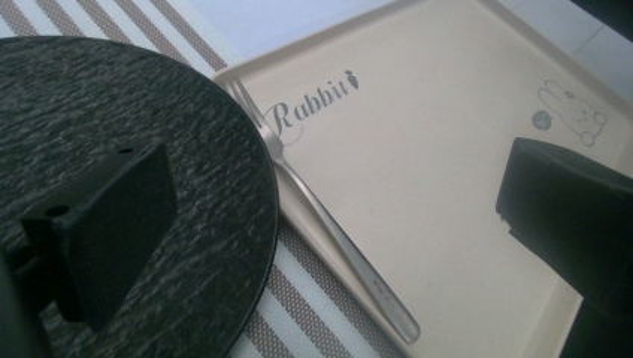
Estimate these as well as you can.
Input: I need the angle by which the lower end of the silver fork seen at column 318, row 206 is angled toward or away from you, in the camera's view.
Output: toward me by 14 deg
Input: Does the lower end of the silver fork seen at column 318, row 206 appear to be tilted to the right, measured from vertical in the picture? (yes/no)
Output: yes
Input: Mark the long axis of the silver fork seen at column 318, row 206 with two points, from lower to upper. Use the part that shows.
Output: column 413, row 341 and column 228, row 80
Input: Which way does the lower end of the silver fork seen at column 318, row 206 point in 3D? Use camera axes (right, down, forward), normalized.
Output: (0.57, 0.78, -0.27)
